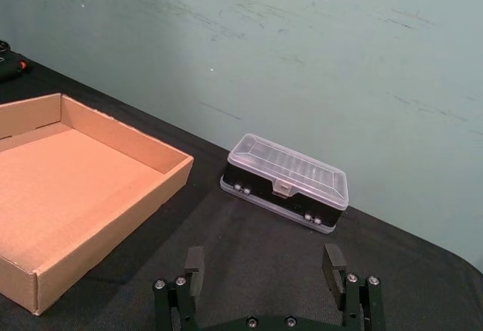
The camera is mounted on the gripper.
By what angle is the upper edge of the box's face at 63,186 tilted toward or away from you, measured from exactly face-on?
Away from me by 52 deg
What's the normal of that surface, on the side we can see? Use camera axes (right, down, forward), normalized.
(0.31, -0.82, -0.48)
